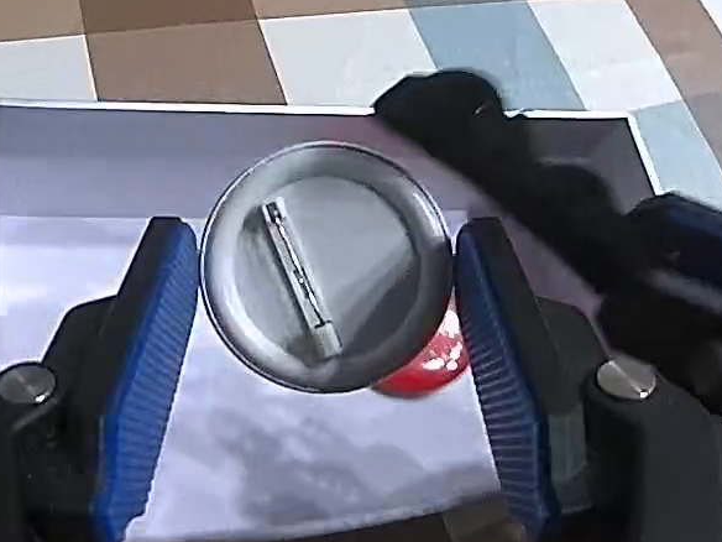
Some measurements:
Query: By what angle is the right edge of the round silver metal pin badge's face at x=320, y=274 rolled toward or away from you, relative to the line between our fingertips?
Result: 2 deg away
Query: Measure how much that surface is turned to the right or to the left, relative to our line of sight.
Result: 2 deg right
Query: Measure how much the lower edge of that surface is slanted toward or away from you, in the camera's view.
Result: 1 deg away
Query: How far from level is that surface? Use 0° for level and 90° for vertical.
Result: 27 deg
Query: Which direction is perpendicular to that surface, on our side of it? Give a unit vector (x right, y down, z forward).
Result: [0.09, 0.02, -1.00]
